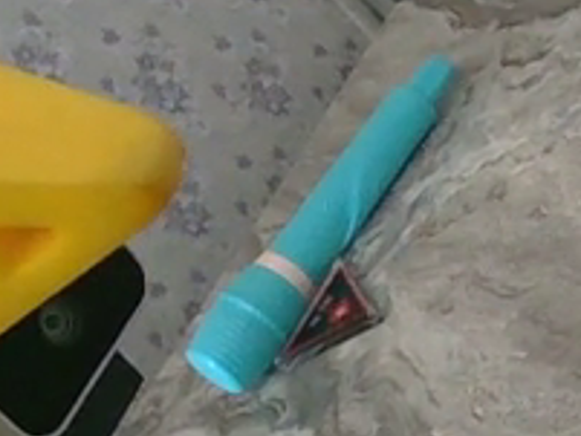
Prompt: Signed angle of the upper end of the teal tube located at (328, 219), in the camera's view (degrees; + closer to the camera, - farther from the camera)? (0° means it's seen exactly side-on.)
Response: -24

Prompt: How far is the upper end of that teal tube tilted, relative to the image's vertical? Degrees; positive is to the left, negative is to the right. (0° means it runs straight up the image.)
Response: -37

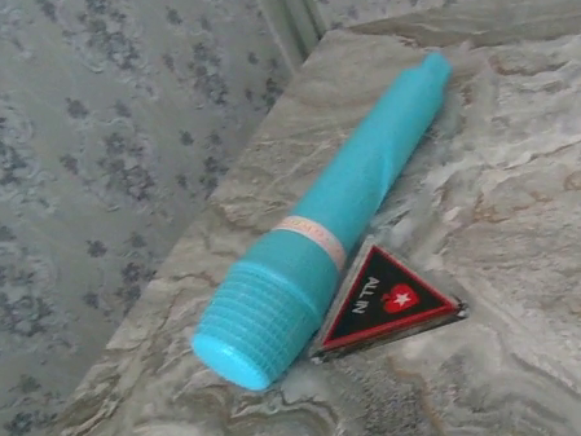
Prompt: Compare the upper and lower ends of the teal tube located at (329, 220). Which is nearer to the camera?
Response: Lower.

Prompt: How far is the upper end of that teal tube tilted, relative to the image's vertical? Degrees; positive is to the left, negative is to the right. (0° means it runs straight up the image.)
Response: -35

